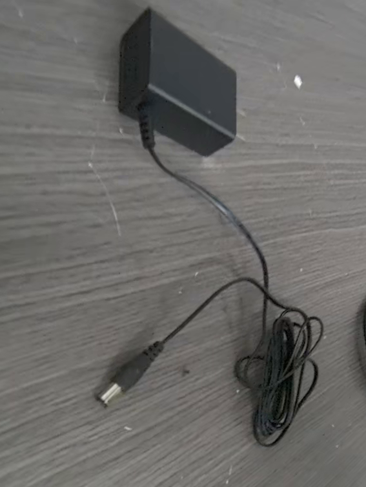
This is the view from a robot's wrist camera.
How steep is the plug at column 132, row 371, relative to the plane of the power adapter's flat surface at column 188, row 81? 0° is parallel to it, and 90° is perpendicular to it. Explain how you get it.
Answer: Ends: lower column 101, row 403; upper column 161, row 342
Axis, upper to lower (right, down, forward): (-0.67, 0.55, -0.51)
Other normal: (0.58, -0.23, -0.78)
Result: 7 degrees
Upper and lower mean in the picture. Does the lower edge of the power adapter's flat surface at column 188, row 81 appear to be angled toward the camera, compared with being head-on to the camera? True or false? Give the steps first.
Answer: Normal (right, down, forward): (0.58, -0.23, -0.78)
Result: true
